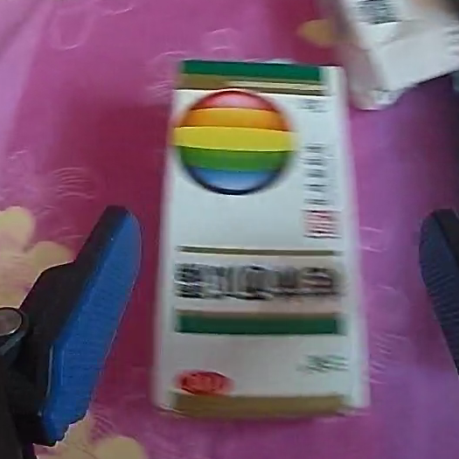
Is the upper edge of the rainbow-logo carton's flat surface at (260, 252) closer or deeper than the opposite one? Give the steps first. Normal (right, down, forward): x=0.03, y=-0.34, z=-0.94
Result: deeper
